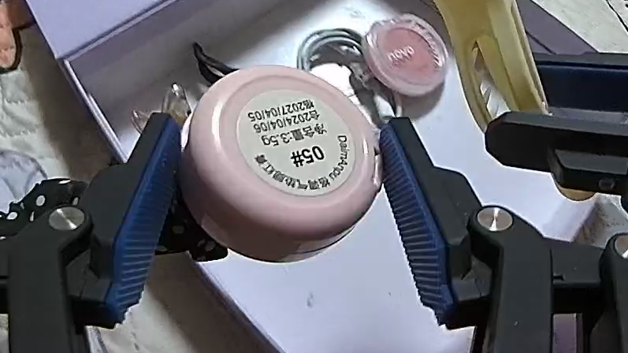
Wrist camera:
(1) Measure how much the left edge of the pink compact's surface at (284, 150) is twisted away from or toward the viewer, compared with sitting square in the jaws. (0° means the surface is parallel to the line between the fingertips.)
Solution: Toward the viewer by 15 deg
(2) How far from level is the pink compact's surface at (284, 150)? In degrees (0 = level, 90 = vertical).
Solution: 12 deg
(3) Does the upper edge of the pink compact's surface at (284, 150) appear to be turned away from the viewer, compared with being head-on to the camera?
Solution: Yes
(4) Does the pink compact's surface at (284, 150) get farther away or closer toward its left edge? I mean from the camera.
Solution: Closer
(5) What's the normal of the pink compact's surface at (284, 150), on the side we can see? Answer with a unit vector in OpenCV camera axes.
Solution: [0.34, -0.46, -0.82]
